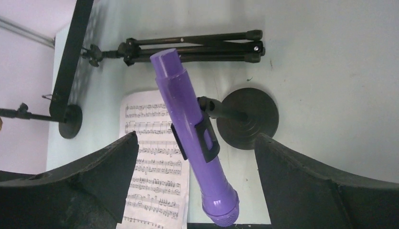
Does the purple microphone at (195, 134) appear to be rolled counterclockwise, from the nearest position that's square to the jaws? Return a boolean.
true
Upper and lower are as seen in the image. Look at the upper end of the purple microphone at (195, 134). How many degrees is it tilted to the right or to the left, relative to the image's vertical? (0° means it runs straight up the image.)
left by 22°
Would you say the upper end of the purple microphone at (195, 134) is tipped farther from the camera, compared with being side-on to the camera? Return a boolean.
false
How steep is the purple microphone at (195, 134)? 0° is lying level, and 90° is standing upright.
40°
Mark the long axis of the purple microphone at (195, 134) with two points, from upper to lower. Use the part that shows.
(162, 51) and (231, 224)
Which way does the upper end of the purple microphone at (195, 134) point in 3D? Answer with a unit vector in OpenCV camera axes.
[-0.31, -0.86, -0.41]
